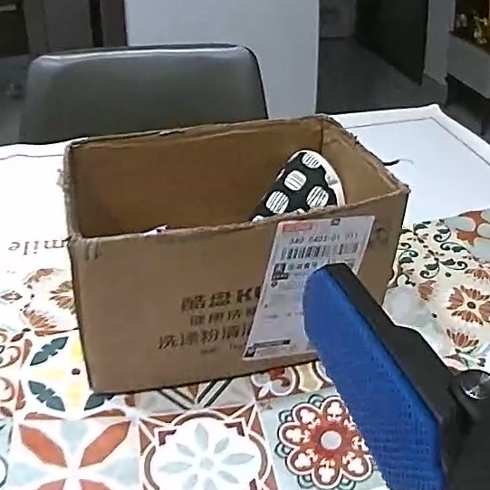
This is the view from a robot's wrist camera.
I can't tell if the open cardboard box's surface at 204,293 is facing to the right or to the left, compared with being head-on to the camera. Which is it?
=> right
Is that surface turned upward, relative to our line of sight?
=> no
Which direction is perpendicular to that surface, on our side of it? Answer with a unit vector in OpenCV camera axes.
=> (0.29, 0.58, -0.76)
